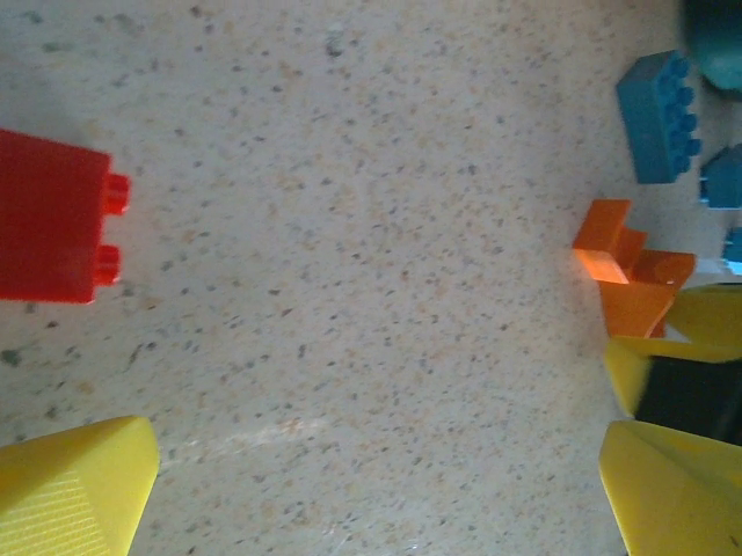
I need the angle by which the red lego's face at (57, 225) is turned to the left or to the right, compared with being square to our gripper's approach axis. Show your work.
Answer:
Normal (right, down, forward): x=0.59, y=0.12, z=-0.80
Fingers: x=0.02, y=-0.46, z=0.89
Result: to the right by 39 degrees
